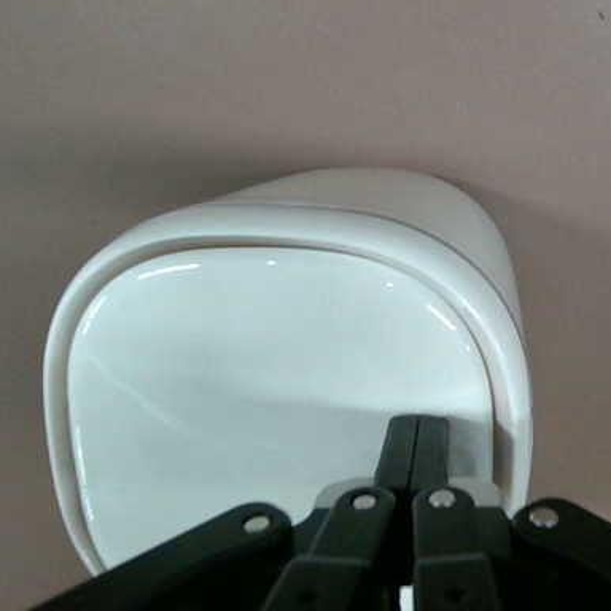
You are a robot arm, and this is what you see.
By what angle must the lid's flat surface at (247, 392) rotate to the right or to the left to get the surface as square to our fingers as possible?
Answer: Turn it to the right by 3°.
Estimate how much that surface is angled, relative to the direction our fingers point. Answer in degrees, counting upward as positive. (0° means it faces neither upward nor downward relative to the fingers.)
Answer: -8
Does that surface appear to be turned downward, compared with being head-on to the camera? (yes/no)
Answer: Yes.
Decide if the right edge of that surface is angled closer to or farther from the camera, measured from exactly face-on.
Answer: Closer to the camera.
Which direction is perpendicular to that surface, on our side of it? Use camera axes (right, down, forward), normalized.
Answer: [-0.28, 0.38, -0.88]
